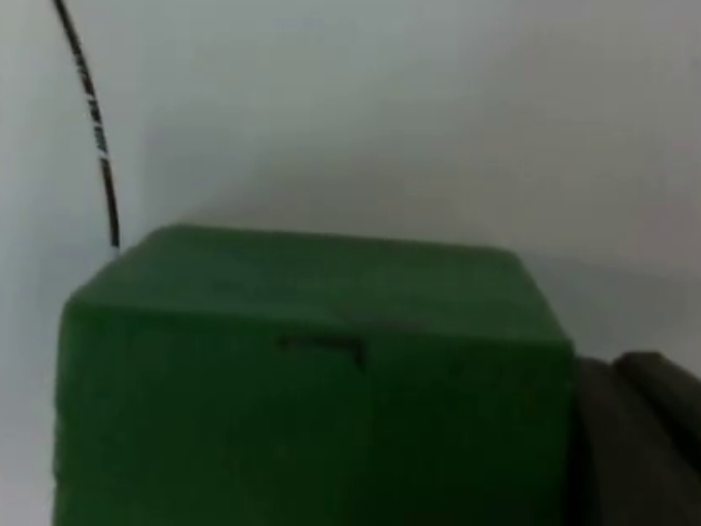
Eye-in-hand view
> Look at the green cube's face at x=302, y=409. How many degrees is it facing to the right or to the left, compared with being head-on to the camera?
5° left
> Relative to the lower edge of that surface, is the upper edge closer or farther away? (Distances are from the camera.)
closer
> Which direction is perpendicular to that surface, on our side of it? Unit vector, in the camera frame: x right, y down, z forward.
[-0.03, 0.15, -0.99]
